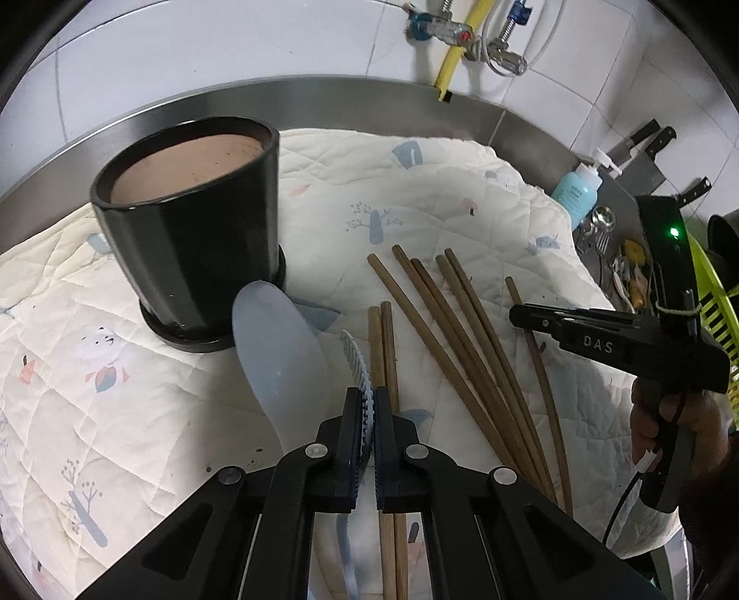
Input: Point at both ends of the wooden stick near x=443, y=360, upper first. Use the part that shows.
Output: x=369, y=254 and x=511, y=467
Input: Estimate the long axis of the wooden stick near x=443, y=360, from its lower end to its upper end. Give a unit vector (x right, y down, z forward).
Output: (-0.49, -0.76, 0.43)
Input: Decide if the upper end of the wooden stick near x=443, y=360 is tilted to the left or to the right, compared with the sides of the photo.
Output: to the left
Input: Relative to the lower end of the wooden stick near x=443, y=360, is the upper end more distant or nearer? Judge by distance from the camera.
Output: more distant
